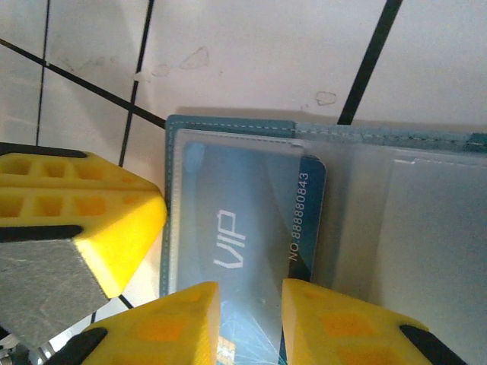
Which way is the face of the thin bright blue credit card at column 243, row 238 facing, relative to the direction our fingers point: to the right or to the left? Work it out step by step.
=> Normal (right, down, forward): [-0.59, 0.07, -0.81]
Fingers: [0.00, -0.44, 0.90]
Result: To the left.
